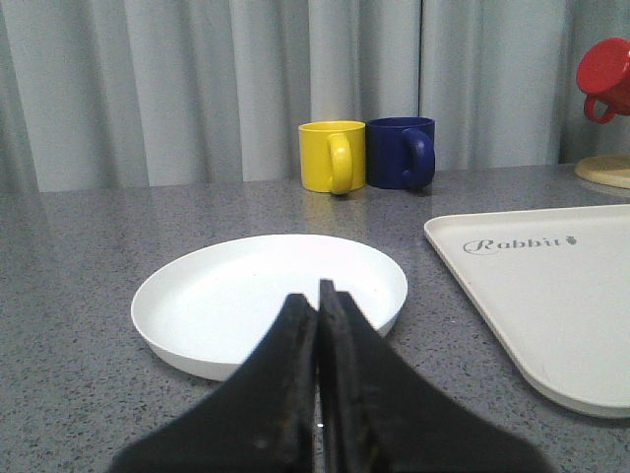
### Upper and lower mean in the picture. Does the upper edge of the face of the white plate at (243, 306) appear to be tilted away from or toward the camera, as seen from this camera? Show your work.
Normal (right, down, forward): [-0.07, -0.93, -0.35]
Result: away

